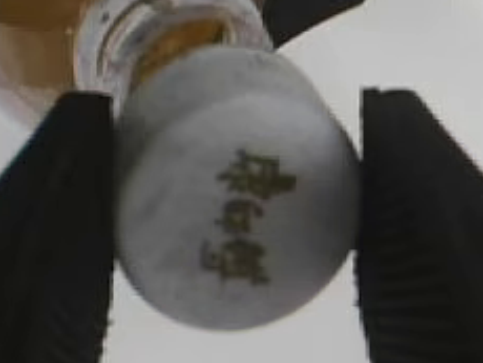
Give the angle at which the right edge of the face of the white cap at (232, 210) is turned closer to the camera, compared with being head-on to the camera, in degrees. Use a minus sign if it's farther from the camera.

-5

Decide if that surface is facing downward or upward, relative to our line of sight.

Down

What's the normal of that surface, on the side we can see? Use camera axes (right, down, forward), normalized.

(0.08, 0.41, -0.91)

